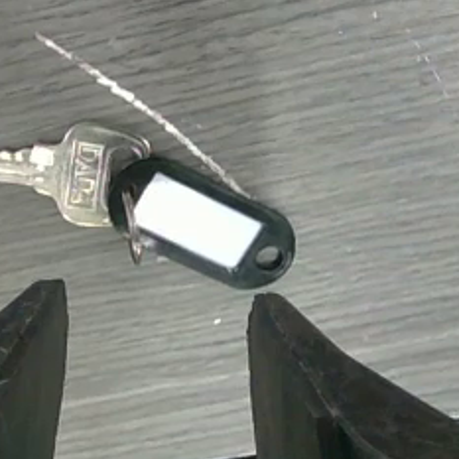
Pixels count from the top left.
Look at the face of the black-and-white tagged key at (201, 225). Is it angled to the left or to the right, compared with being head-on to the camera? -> Right.
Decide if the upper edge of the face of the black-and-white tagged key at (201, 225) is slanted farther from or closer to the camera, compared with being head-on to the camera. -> Closer.
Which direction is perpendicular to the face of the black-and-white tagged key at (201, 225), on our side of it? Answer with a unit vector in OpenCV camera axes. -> [0.16, 0.43, -0.89]
